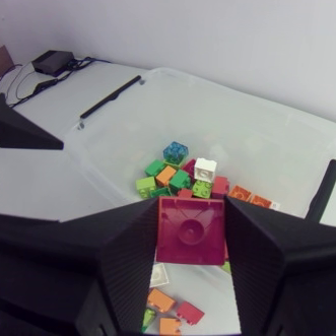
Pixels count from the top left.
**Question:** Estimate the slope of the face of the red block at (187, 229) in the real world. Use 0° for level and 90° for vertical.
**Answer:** 34°.

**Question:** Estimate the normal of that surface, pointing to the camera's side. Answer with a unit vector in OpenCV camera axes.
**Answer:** [-0.07, -0.05, -1.00]

